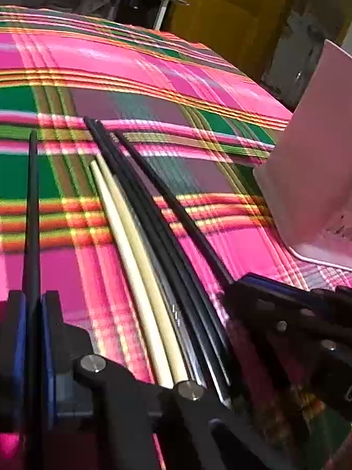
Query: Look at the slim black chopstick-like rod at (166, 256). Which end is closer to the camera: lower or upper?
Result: Lower.
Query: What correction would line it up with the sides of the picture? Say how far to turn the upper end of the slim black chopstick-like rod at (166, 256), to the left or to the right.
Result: Turn it right by 25°.
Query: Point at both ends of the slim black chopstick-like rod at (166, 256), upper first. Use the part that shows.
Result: (89, 115) and (224, 402)
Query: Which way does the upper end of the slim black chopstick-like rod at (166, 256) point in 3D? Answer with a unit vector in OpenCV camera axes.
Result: (-0.44, -0.80, 0.40)
